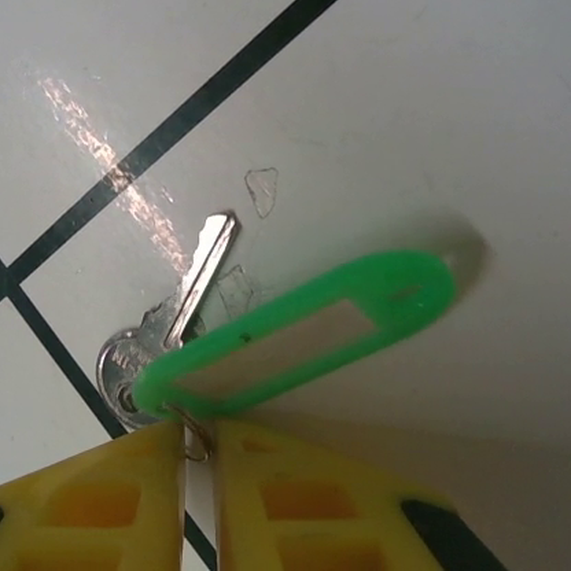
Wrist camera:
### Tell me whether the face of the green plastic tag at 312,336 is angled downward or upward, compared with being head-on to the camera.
Down

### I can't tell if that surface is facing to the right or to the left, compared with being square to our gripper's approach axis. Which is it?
Left

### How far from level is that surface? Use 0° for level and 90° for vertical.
8°

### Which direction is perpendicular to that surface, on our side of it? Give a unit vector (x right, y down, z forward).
x=-0.12, y=0.41, z=-0.91

